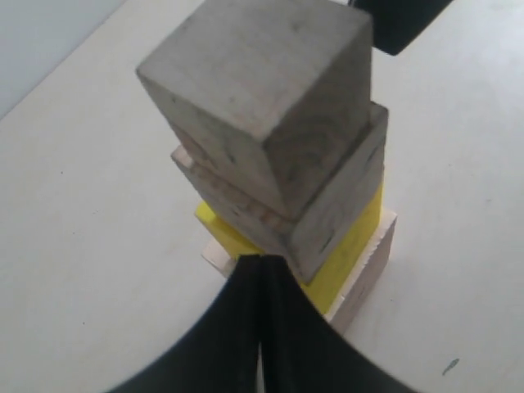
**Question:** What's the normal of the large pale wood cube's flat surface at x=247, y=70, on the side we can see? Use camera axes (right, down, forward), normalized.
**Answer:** [-0.18, -0.43, -0.88]

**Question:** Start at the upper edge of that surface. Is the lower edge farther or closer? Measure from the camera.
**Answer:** Closer

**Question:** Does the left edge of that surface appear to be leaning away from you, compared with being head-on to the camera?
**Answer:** Yes

